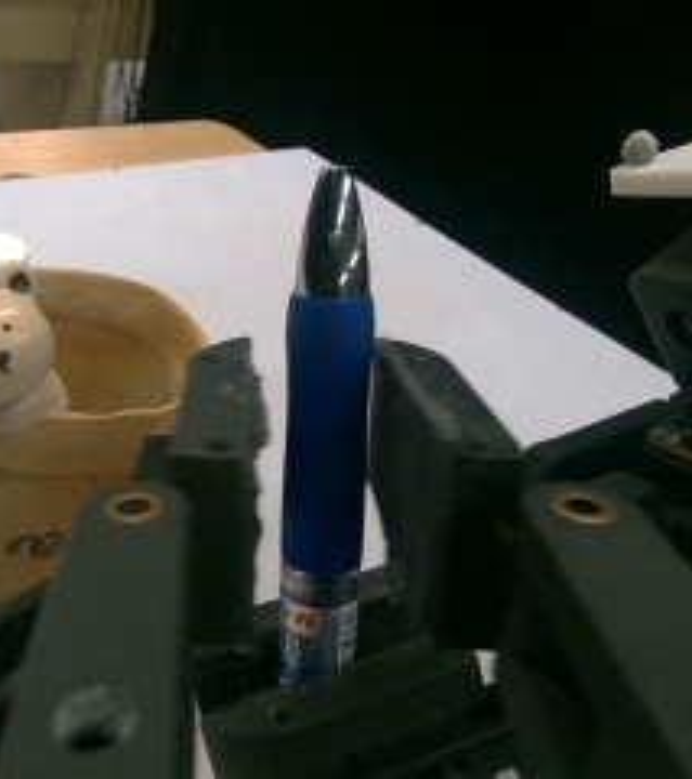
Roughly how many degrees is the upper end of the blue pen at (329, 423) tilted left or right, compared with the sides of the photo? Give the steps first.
Ends: upper (339, 167); lower (318, 686)
Result: Right by 2°.
